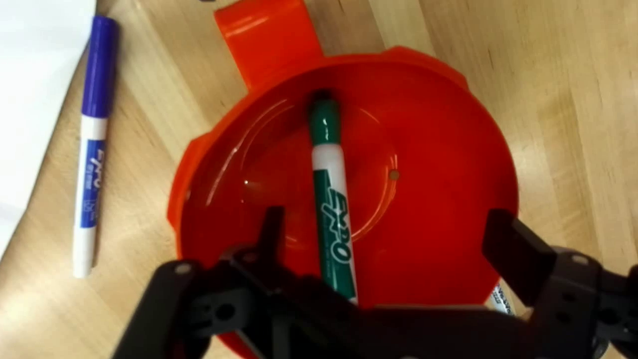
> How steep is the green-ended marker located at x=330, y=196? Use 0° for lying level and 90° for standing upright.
20°
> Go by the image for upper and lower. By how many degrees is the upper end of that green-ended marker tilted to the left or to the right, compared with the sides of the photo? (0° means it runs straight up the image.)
5° left
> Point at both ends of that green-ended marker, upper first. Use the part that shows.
x=321, y=92 and x=340, y=304
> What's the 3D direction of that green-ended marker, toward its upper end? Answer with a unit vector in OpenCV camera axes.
(-0.09, -1.00, 0.04)
